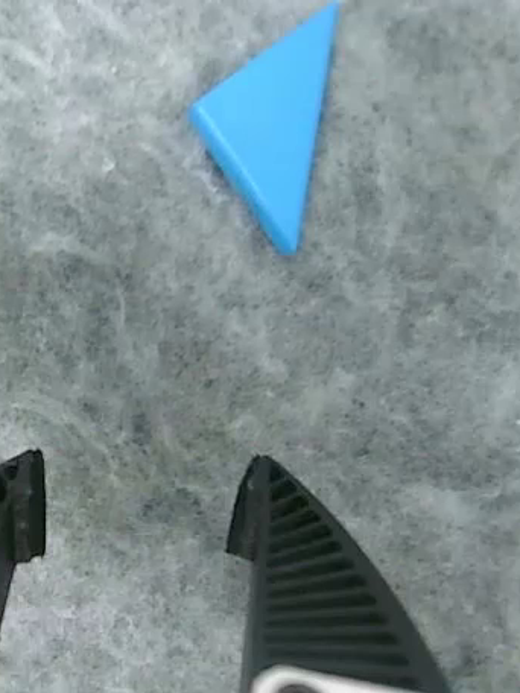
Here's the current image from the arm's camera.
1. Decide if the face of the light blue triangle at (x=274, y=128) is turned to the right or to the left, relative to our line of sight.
to the right
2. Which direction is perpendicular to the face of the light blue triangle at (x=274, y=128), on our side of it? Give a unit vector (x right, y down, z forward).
(0.27, 0.03, -0.96)
